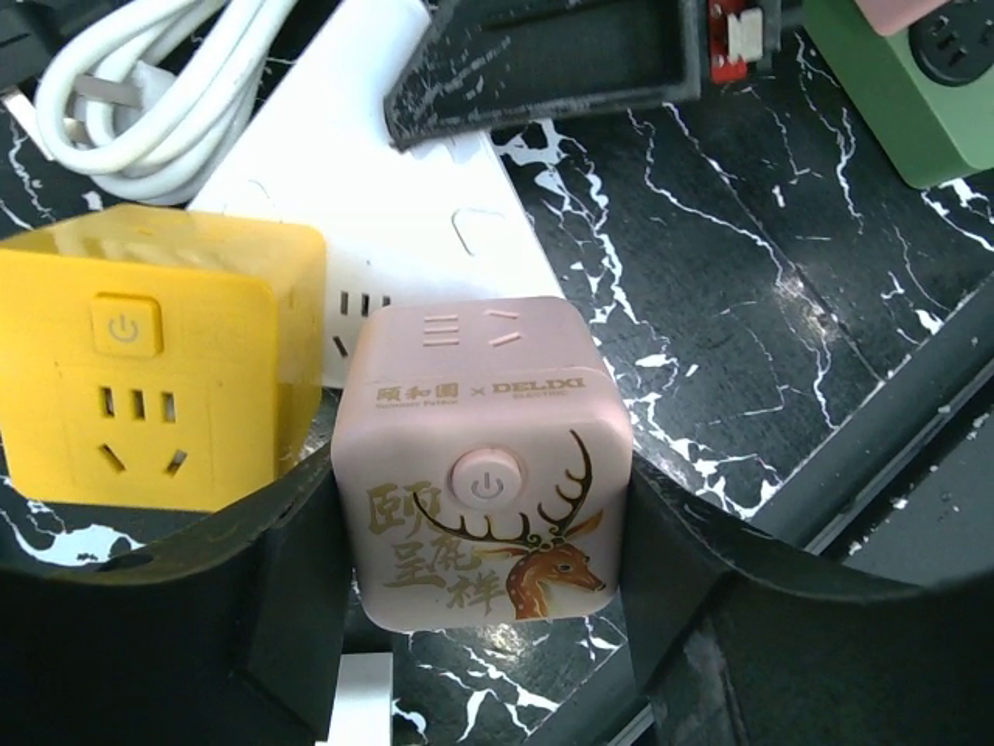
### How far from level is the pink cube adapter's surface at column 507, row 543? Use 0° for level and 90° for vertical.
21°

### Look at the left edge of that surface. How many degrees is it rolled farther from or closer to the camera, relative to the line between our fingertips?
5° closer

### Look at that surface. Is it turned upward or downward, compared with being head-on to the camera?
Down

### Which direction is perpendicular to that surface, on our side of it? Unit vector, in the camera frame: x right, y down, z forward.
[0.09, 0.43, -0.90]

